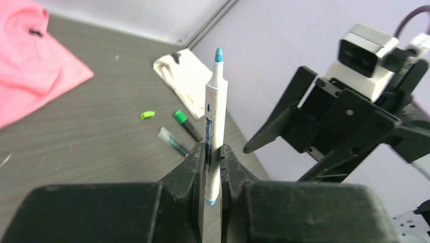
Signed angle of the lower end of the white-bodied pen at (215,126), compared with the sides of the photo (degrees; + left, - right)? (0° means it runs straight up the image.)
3

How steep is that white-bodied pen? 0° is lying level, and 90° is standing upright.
47°

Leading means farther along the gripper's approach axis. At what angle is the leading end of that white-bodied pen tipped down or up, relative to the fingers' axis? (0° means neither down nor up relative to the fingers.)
66° up

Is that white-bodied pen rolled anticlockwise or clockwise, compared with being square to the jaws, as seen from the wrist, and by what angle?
3° clockwise

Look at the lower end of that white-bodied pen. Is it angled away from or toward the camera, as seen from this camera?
away

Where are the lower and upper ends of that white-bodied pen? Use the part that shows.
(210,205) and (219,47)

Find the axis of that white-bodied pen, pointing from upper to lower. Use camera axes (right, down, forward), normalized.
[-0.05, 0.90, 0.44]

